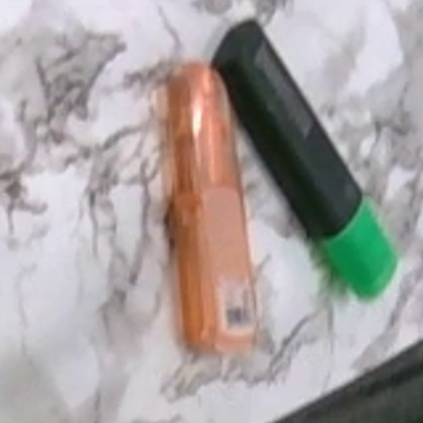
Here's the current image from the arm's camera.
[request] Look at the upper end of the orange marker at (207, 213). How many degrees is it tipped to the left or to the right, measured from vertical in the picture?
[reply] 5° to the left
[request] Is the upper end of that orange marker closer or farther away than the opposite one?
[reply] Farther away
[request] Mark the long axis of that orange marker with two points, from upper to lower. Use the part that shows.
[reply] (194, 63) and (220, 354)
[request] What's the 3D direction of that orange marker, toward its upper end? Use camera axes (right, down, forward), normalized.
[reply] x=-0.09, y=-0.98, z=0.20
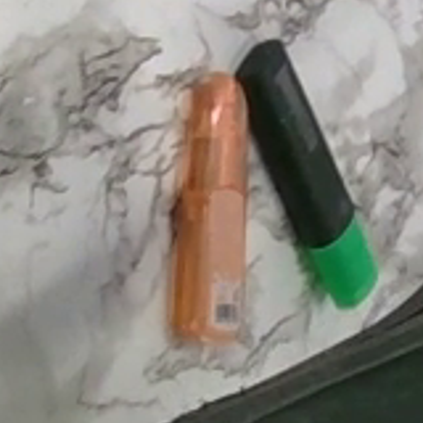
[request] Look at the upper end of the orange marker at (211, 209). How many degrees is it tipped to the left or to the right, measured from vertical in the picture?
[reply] 3° to the right
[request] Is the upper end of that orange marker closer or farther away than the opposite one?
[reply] Farther away
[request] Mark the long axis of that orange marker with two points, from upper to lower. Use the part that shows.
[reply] (219, 74) and (204, 341)
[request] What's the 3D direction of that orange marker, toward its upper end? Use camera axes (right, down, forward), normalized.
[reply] x=0.05, y=-0.99, z=0.15
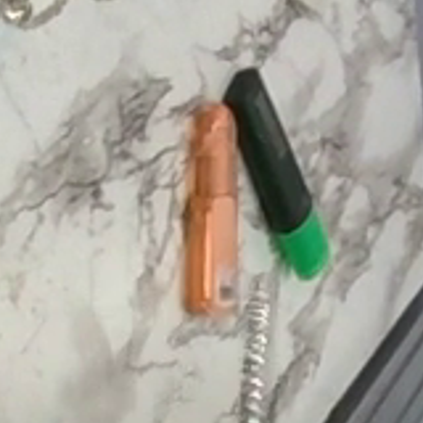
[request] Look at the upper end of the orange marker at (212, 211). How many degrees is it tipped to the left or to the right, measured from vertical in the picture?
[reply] 2° to the right
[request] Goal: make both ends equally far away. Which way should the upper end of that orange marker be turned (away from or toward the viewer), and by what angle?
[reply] Turn it 7° toward the viewer
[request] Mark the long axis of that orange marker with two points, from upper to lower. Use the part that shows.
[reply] (216, 104) and (208, 314)
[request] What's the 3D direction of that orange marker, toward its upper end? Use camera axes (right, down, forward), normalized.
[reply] x=0.04, y=-0.99, z=0.13
